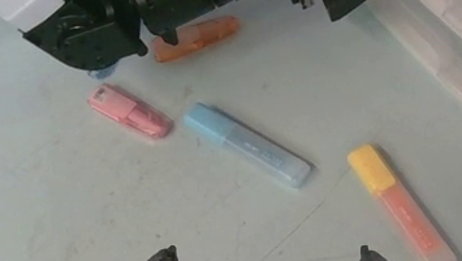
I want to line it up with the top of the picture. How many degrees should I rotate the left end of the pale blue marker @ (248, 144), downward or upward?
Turn it 30 deg down.

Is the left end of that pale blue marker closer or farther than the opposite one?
Farther.

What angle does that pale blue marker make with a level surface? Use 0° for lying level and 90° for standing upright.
6 deg.

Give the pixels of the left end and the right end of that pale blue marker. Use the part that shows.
(188, 109) and (306, 177)

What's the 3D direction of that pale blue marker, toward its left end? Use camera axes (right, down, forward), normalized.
[-0.80, -0.45, 0.39]

